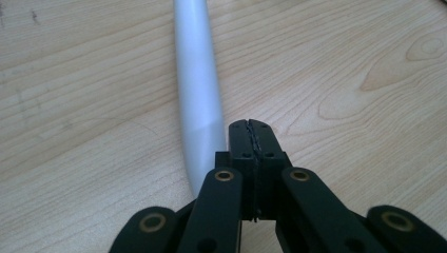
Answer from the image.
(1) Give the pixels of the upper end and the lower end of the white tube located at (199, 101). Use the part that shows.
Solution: (192, 0) and (205, 194)
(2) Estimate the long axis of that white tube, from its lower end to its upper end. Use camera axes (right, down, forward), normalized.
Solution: x=-0.10, y=-0.95, z=0.31
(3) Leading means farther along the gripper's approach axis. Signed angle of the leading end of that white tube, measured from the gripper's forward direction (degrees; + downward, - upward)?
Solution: -54
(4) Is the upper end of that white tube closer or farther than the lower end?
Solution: farther
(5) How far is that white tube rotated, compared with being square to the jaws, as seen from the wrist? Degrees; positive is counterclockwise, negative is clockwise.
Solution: 7
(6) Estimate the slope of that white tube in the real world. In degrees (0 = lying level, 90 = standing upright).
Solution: 6 degrees
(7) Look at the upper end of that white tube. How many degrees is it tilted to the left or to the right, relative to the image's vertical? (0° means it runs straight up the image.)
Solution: to the left by 4 degrees
